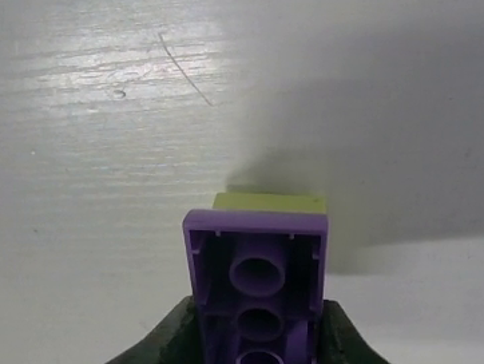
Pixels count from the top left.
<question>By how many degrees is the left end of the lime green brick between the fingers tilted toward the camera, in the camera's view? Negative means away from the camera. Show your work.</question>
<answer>Ends: left (213, 200); right (325, 205)
Axis, right to left (right, down, forward): (-1.00, -0.04, 0.05)
Result: 0</answer>
